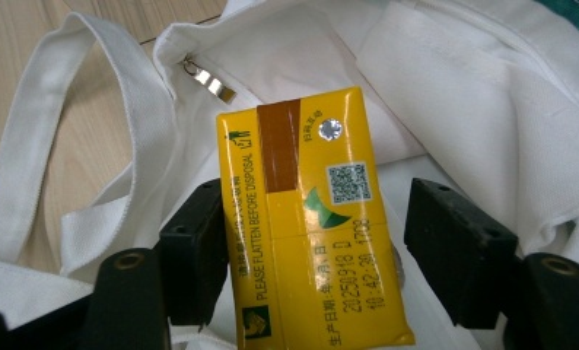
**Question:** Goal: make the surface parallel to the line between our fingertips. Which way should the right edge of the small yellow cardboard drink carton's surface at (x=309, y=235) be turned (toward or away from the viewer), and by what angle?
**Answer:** Turn it away from the viewer by 9 deg

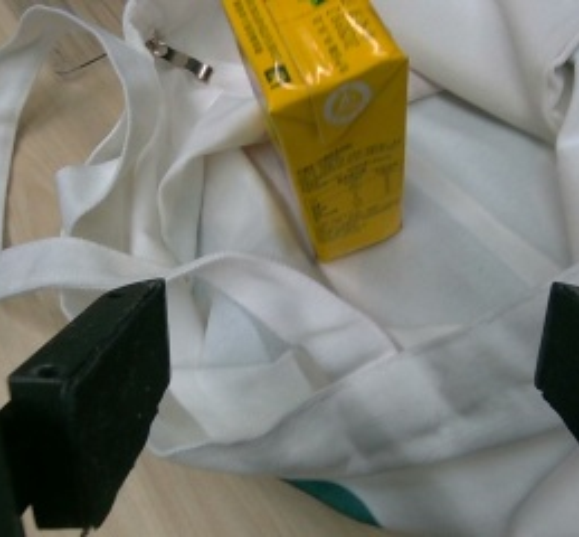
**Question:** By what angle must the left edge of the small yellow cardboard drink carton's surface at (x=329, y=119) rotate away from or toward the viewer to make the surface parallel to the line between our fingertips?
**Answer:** Turn it away from the viewer by 21 deg

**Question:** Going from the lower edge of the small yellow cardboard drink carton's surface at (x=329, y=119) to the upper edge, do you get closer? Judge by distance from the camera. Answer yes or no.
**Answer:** Yes

